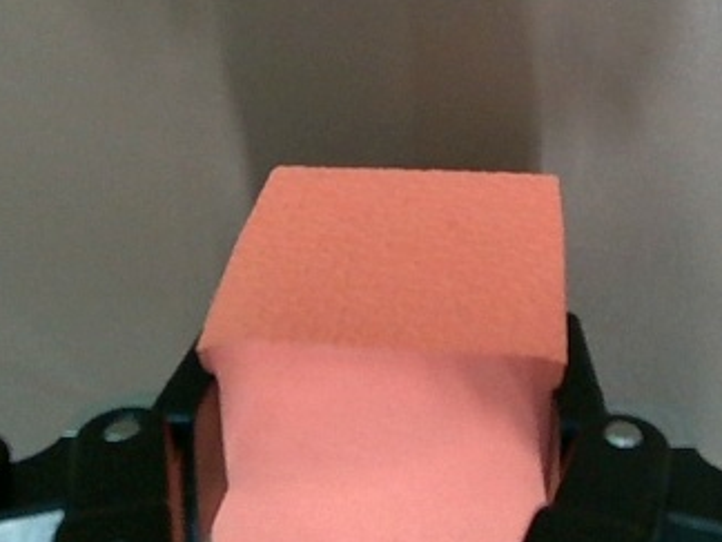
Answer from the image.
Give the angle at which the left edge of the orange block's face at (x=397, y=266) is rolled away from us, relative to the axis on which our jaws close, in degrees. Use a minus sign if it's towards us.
-3
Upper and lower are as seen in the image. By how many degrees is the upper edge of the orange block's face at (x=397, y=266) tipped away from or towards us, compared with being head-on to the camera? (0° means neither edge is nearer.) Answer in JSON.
{"direction": "away", "degrees": 49}
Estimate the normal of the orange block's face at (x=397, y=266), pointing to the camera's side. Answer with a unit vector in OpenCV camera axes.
(-0.02, -0.75, -0.66)
